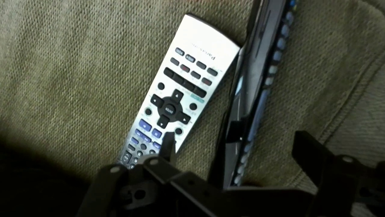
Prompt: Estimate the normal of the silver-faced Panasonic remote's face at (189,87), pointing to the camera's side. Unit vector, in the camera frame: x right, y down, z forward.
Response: (-0.20, 0.28, -0.94)

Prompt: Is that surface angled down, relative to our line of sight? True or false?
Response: True.

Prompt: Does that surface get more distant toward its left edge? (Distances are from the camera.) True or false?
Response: True.

